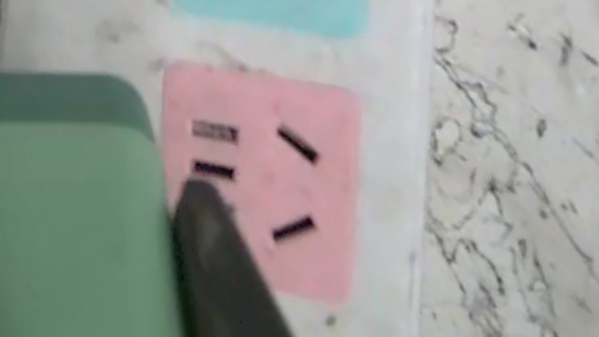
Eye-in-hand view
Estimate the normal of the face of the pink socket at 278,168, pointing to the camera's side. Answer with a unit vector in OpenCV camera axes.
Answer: [0.01, 0.33, -0.94]
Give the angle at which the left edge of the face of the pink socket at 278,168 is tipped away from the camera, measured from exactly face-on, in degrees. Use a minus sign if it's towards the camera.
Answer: 1
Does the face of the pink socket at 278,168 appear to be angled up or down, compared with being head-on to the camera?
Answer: Down.
